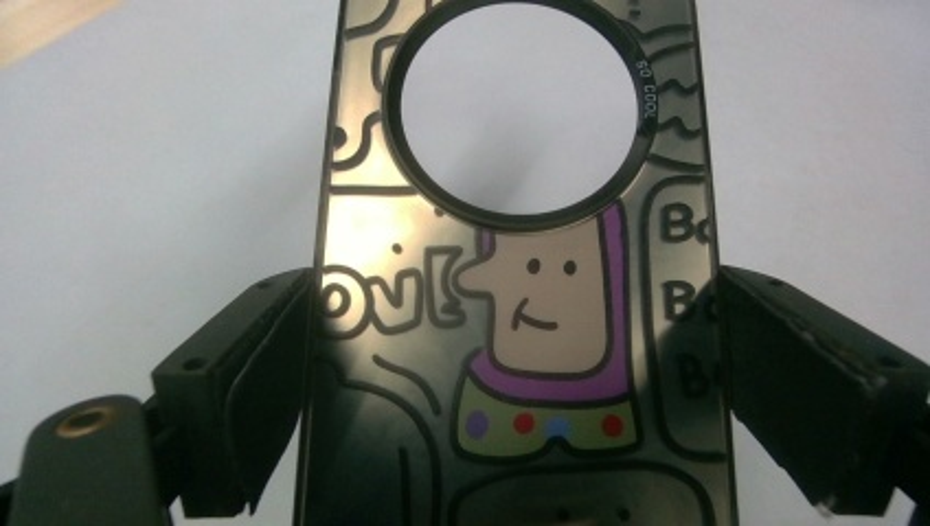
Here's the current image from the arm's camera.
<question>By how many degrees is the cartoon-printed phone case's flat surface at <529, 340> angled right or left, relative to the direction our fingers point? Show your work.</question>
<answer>Normal (right, down, forward): [0.00, -0.19, -0.98]
Fingers: [0.00, -0.30, 0.95]
Result: 0 degrees</answer>
